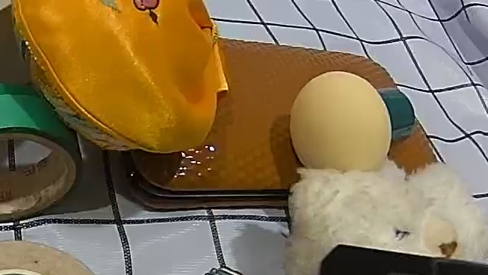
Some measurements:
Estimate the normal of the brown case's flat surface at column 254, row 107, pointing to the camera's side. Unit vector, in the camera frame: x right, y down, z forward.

x=0.41, y=-0.60, z=-0.68

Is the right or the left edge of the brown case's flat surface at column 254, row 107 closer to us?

the left edge

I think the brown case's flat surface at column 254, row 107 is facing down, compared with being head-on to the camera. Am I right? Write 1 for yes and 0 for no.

0

